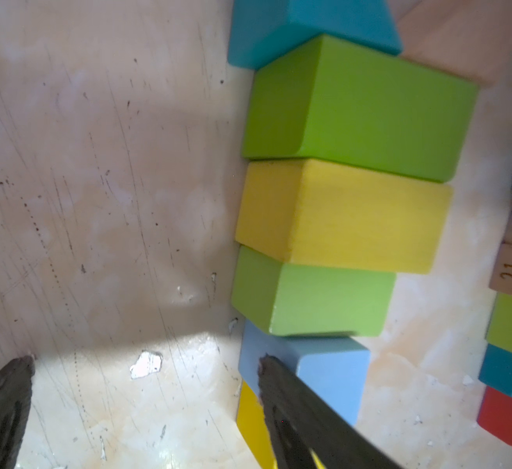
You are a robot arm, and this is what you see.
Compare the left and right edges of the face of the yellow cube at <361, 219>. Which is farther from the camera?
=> The right edge.
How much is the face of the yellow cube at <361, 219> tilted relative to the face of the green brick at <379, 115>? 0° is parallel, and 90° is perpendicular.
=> 0°.
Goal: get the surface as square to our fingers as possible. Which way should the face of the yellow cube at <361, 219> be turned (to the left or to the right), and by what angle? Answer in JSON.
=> {"turn": "left", "degrees": 13}
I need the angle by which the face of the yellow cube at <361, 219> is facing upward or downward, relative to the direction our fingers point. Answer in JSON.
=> {"direction": "up", "degrees": 17}
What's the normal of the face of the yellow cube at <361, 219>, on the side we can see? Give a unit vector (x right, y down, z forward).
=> [0.58, 0.20, -0.79]
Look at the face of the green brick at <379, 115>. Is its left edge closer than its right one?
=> Yes.
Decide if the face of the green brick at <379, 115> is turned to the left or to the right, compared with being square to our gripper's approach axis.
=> Right.
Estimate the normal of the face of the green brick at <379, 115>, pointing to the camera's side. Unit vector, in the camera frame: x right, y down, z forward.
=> [0.58, 0.20, -0.79]
